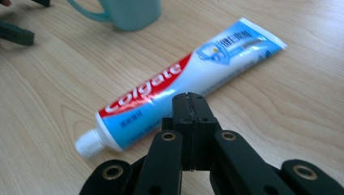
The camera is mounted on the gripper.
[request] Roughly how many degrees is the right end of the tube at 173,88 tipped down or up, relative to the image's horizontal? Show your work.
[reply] Ends: right 274,24; left 77,150
Result: 33 degrees up.
